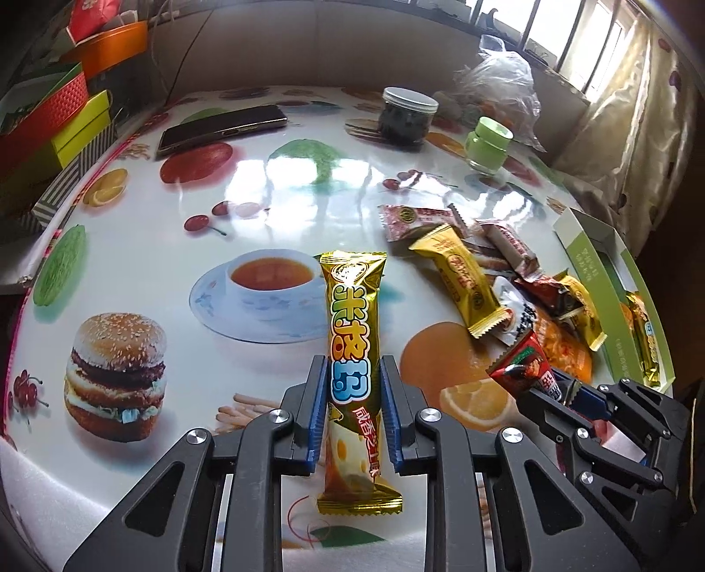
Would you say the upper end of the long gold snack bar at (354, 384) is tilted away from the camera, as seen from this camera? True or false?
true
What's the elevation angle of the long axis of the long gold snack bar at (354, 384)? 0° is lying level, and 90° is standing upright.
5 degrees
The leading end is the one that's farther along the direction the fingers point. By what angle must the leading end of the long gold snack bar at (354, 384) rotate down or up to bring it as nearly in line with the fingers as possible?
turn it down by 48 degrees
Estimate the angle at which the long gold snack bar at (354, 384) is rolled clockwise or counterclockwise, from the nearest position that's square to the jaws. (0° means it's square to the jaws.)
0 degrees
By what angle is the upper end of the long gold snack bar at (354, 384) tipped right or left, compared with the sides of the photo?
0 degrees
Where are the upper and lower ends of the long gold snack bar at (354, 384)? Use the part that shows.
(353, 250) and (355, 515)
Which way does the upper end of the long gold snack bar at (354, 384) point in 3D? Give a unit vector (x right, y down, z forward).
[0.00, -0.88, 0.47]
